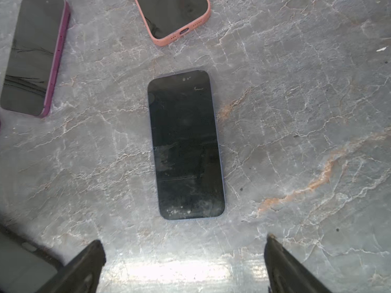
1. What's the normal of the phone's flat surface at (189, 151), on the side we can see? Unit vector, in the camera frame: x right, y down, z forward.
(-0.10, -0.07, -0.99)
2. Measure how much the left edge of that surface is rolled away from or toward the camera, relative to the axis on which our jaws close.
10 degrees away from the camera
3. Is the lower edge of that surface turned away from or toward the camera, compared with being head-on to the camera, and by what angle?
3 degrees toward the camera
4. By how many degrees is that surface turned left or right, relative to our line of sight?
8 degrees left
